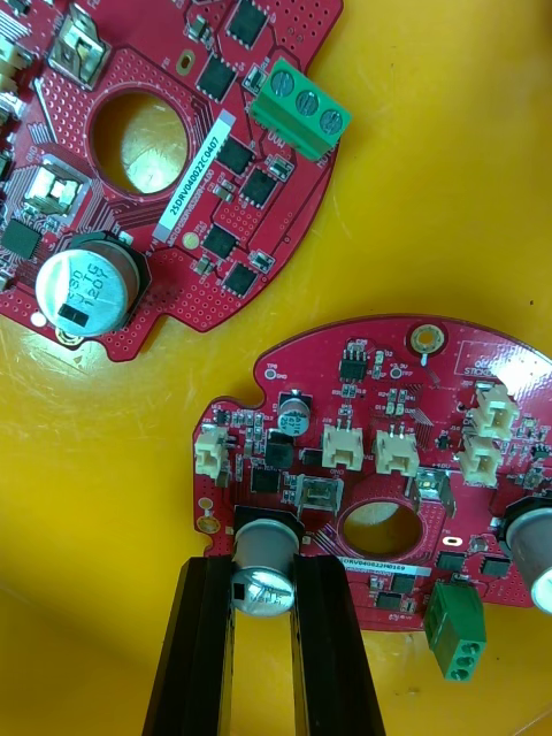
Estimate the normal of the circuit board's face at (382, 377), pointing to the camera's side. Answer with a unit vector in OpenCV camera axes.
[-0.06, 0.47, -0.88]
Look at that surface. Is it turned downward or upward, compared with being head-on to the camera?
Down.
